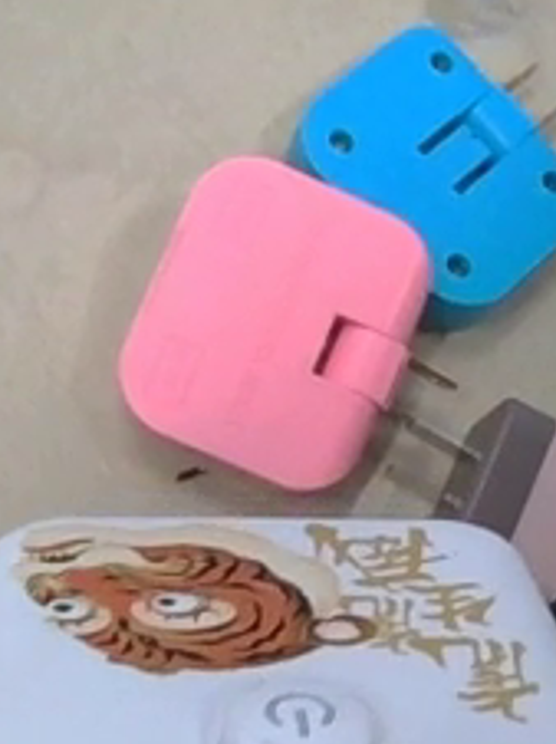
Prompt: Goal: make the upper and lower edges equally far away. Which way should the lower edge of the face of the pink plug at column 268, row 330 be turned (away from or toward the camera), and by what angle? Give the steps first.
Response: Normal (right, down, forward): [0.11, -0.15, -0.98]
Result: turn it 10 degrees away from the camera

